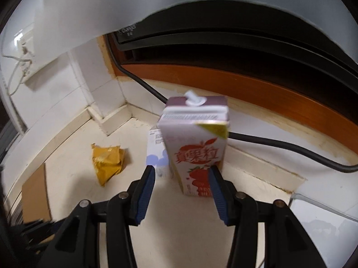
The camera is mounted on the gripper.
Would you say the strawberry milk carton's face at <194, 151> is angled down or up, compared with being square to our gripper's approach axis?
Down.
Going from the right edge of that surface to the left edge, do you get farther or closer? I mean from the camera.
Farther.
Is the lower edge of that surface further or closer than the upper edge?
Further.
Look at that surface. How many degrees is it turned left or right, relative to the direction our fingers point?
Left by 11°.
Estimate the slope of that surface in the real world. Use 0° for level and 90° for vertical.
89°.
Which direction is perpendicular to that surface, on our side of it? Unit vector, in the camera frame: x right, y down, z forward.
[-0.18, 0.69, -0.70]
